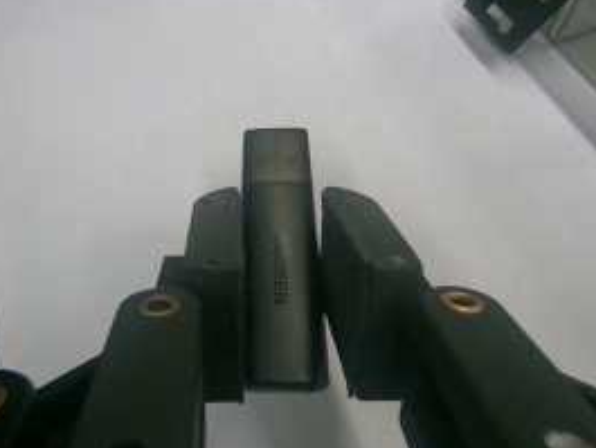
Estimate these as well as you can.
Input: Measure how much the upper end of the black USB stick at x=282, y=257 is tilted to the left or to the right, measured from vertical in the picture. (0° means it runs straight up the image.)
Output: Left by 4°
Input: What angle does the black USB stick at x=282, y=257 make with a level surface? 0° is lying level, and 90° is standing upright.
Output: 3°
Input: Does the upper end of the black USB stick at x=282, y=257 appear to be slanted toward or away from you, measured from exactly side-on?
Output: Away
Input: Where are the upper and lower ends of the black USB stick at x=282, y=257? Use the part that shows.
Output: x=273, y=127 and x=291, y=390
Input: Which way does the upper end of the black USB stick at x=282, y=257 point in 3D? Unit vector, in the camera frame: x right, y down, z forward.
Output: (-0.08, -0.85, 0.52)
